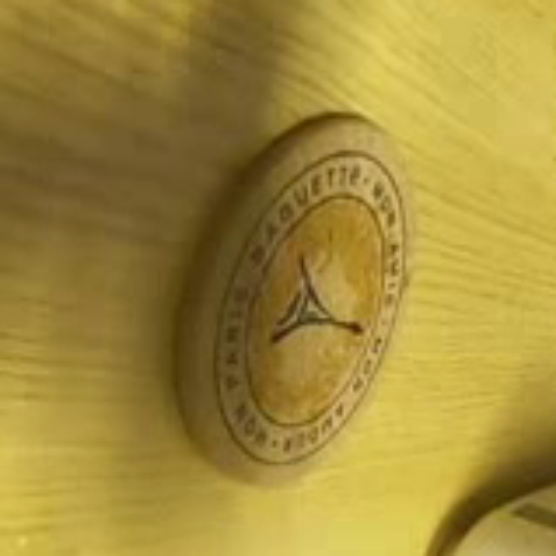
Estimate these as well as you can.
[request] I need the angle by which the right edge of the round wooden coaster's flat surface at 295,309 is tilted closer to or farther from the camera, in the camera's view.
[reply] 58° farther from the camera
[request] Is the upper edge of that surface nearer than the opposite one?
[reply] yes
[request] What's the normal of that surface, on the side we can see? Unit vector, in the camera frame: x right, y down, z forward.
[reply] (0.81, 0.23, -0.54)
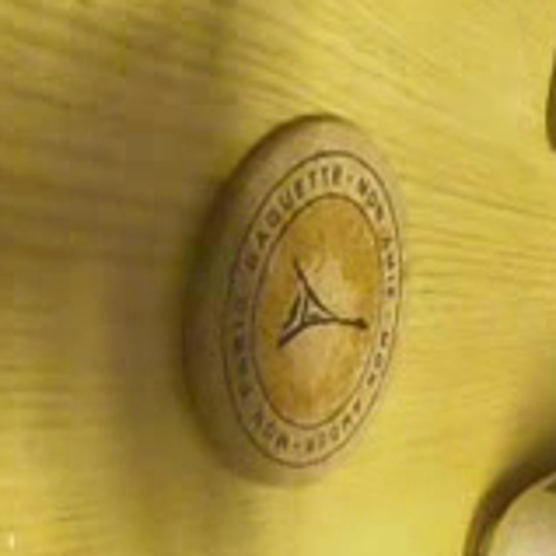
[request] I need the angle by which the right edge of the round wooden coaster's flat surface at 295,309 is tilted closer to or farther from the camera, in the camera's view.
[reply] 57° farther from the camera
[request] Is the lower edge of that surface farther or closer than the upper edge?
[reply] farther
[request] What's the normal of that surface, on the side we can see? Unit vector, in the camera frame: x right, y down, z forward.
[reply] (0.82, 0.12, -0.56)
